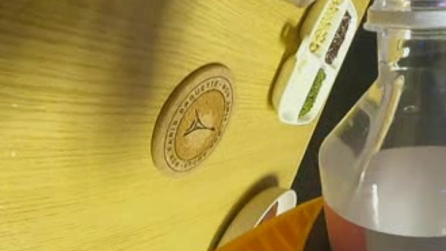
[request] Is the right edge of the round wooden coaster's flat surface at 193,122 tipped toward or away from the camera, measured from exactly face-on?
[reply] away
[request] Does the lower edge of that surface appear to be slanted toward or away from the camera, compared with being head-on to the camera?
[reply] away
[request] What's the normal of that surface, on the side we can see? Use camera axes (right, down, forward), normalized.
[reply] x=0.81, y=0.36, z=-0.46
